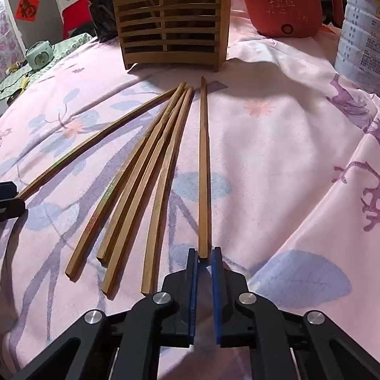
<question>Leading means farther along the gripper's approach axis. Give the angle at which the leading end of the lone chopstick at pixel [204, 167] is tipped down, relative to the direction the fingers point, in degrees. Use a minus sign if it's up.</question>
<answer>-43</answer>
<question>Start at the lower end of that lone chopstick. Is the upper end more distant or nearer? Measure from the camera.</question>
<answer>more distant</answer>
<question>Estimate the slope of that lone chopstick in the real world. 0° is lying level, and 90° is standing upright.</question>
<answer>0 degrees</answer>
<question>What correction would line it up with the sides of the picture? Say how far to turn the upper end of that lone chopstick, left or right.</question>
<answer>0 degrees</answer>
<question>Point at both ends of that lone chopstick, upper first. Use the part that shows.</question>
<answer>[203, 76] and [205, 259]</answer>
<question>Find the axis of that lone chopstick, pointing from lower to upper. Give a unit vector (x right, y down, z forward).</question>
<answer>x=0.03, y=-0.83, z=0.56</answer>
